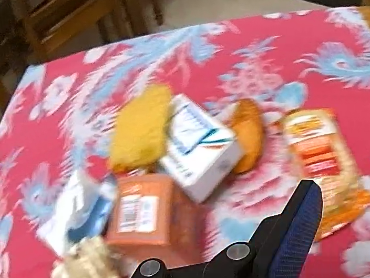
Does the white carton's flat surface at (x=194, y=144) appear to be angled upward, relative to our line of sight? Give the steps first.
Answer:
Normal (right, down, forward): (-0.51, -0.60, -0.61)
Result: Yep.
